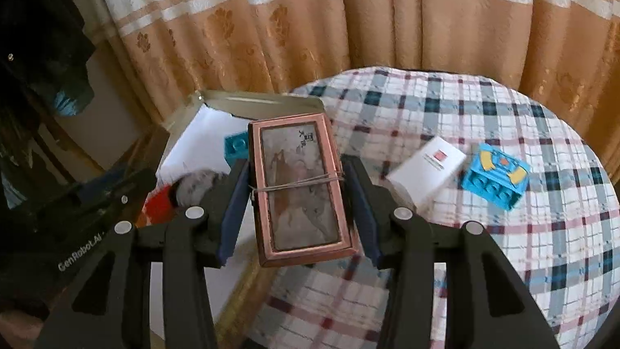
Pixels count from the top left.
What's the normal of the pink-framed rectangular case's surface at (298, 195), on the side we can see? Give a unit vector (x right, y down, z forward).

[0.00, -0.36, -0.93]

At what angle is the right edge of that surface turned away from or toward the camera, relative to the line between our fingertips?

3° toward

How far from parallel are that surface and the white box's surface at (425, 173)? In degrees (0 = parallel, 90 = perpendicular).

17°

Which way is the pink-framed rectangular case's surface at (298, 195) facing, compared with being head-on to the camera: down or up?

up

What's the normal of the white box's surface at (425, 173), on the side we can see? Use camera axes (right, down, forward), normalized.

[-0.18, -0.56, -0.81]

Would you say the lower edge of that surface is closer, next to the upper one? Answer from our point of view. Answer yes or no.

yes

